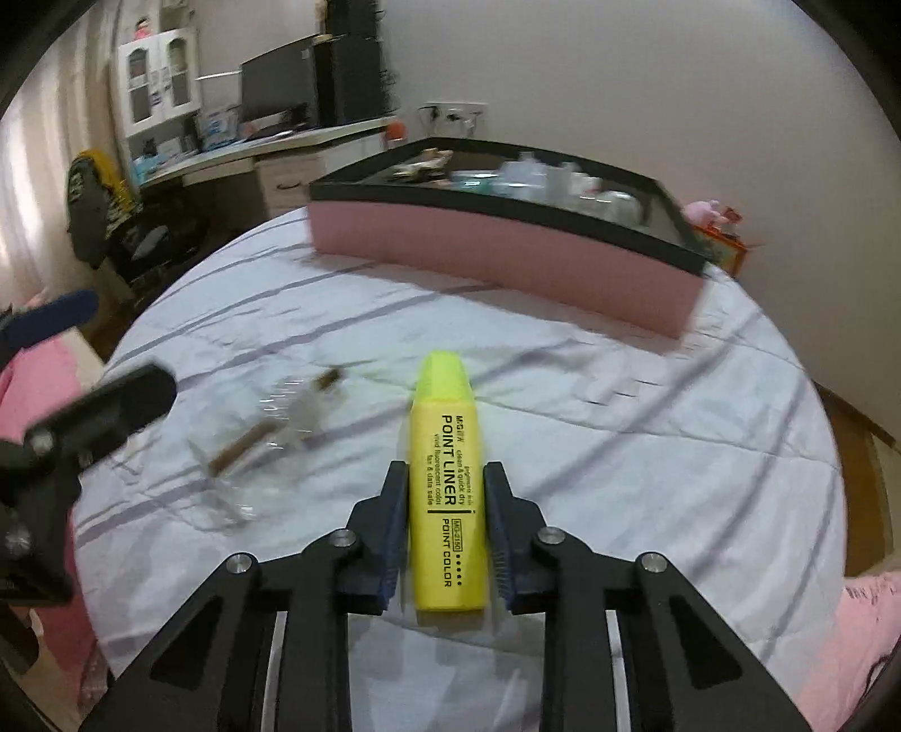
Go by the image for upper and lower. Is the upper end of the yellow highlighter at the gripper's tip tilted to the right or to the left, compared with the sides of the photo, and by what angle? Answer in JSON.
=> {"direction": "left", "degrees": 2}
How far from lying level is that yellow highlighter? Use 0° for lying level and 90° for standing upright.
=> 6 degrees
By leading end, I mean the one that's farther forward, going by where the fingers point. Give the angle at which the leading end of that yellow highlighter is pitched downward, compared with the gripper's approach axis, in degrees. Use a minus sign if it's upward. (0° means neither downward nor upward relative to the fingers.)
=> -40
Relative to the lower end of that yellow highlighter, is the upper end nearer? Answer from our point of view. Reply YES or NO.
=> NO
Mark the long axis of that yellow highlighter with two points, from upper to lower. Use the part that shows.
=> column 441, row 351 and column 451, row 611
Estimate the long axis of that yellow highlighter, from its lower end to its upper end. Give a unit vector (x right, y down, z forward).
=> [-0.05, -0.78, 0.63]
